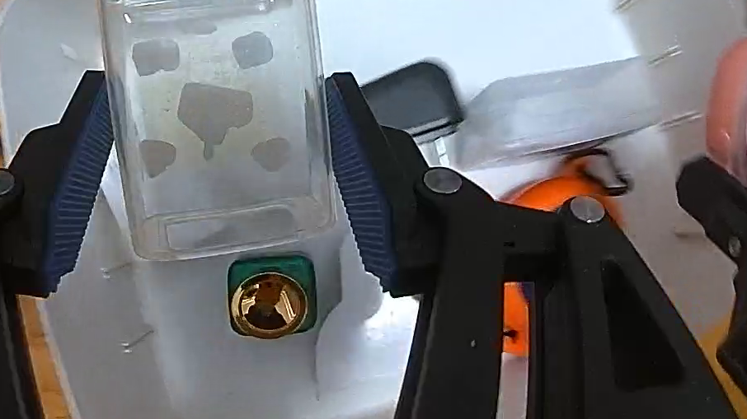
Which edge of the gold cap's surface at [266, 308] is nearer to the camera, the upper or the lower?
Upper
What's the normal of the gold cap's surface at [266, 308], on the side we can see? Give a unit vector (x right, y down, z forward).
(0.15, 0.09, -0.98)
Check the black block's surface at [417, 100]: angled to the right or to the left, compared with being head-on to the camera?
Right
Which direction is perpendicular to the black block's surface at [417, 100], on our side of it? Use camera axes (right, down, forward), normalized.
(0.11, 0.03, -0.99)
